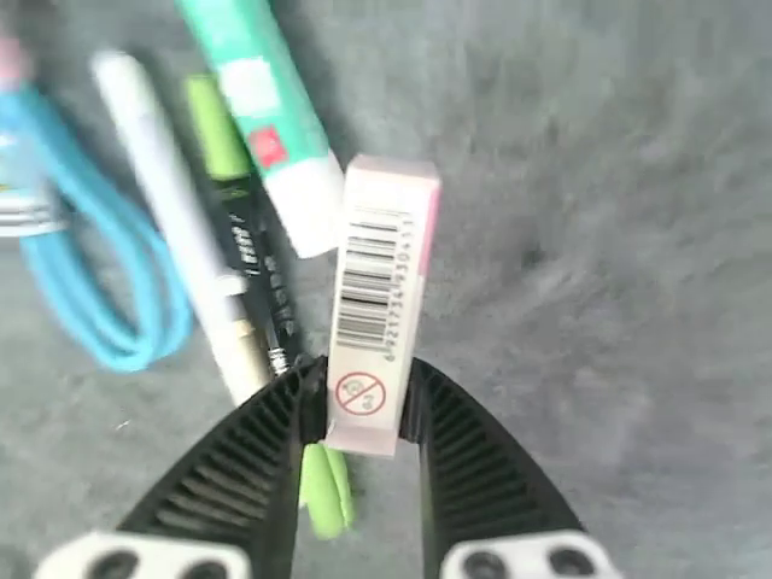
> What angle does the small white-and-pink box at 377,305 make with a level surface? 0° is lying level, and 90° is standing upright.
10°
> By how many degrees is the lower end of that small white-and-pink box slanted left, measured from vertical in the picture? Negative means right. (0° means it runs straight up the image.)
7
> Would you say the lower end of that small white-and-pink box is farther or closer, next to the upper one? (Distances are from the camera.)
farther
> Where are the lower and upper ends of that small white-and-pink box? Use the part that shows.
358,453 and 395,159
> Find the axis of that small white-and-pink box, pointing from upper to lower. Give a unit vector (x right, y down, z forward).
x=-0.11, y=0.85, z=0.51
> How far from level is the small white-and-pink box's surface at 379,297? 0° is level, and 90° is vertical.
10°
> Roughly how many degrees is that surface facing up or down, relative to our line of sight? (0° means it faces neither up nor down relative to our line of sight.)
32° down
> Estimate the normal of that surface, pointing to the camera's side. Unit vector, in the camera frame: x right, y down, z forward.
x=-0.08, y=0.51, z=-0.86
